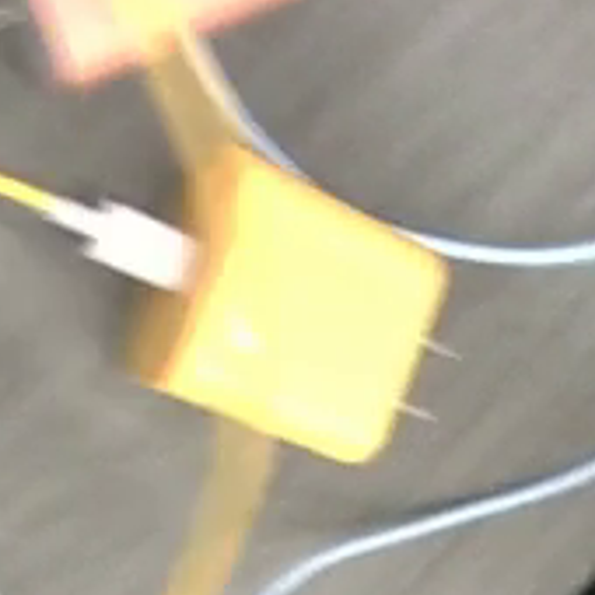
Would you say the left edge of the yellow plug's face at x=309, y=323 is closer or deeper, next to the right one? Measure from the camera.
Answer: Closer.
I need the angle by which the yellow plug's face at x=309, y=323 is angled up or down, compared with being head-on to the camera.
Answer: Down by 4 degrees.
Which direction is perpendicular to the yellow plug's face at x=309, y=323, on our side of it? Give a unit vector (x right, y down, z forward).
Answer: (0.43, 0.05, -0.90)
